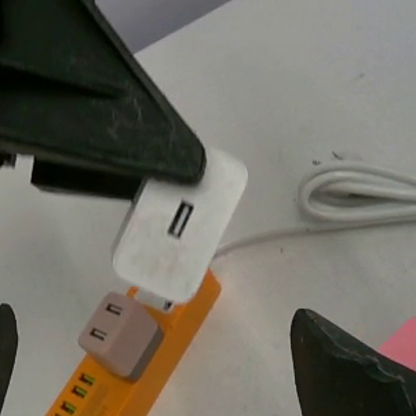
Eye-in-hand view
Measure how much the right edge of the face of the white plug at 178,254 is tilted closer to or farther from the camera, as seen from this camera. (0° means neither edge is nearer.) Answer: 7° farther from the camera
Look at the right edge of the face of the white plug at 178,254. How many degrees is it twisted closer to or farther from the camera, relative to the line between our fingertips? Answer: 7° farther from the camera
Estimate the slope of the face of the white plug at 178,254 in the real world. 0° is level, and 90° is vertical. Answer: 46°
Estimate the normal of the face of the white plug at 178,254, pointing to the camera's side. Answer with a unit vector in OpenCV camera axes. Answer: (0.18, -0.05, -0.98)
